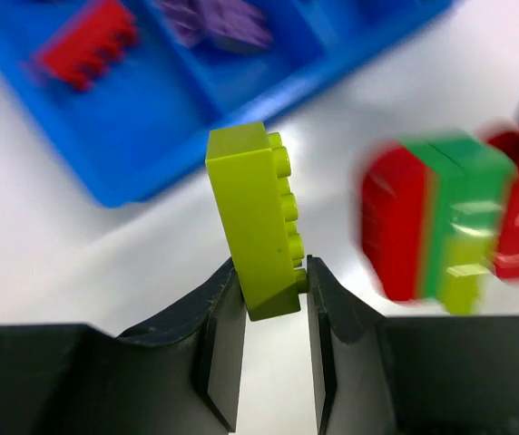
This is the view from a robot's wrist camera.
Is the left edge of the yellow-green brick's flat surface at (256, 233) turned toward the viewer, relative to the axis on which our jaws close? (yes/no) Yes
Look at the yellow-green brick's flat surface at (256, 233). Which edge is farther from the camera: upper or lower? The lower edge
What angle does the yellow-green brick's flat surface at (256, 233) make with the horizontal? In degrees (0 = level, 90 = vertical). 25 degrees
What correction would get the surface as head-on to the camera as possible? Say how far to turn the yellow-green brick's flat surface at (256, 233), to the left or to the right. Turn it 4 degrees to the left
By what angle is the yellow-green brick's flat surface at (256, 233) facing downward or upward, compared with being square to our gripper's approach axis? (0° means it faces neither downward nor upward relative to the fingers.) 23 degrees upward
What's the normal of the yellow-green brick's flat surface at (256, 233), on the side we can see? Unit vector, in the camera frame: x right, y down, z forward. (0.07, 0.45, -0.89)
